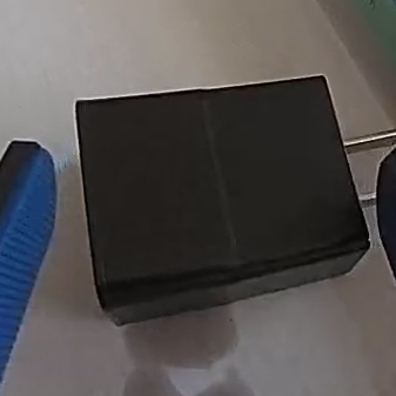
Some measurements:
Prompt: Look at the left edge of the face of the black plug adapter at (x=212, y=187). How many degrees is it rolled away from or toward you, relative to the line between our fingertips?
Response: 2 deg toward me

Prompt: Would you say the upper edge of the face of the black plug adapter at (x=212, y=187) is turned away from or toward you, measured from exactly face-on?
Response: away from me

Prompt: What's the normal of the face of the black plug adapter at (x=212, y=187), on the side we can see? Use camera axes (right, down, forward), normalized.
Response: (0.02, -0.30, -0.95)

